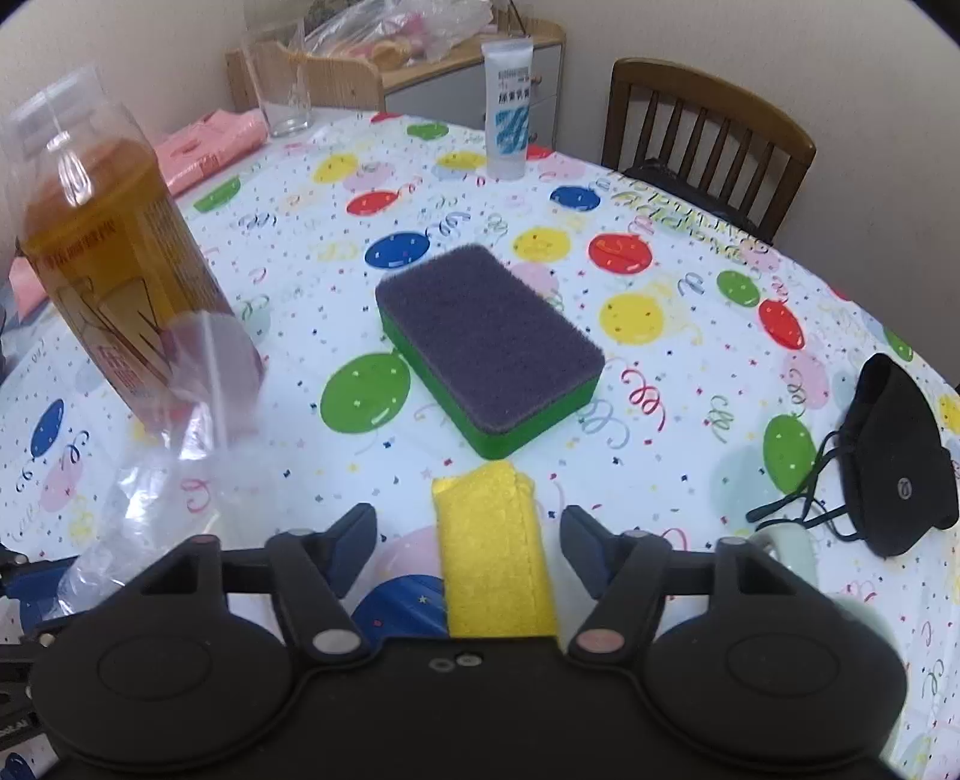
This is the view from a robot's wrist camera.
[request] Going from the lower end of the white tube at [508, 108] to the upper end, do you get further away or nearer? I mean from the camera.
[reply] Nearer.
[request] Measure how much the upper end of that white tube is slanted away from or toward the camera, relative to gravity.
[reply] 4° away.
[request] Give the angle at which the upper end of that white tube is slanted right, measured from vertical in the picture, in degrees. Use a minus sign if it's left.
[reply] 0
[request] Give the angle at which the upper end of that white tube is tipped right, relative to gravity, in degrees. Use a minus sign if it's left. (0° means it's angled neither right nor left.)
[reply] -2
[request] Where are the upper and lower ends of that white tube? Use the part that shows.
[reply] [507, 38] and [508, 179]
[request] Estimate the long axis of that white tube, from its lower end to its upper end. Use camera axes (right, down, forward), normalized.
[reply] (-0.02, -0.63, -0.77)
